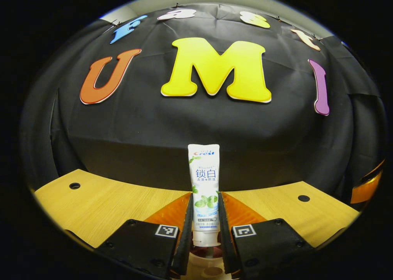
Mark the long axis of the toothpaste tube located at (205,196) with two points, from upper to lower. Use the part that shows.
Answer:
(203,144) and (208,246)
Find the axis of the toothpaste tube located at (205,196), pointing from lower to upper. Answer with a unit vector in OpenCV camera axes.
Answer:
[0.01, -0.88, 0.48]
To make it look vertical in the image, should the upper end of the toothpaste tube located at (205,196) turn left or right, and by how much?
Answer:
turn it 2° right
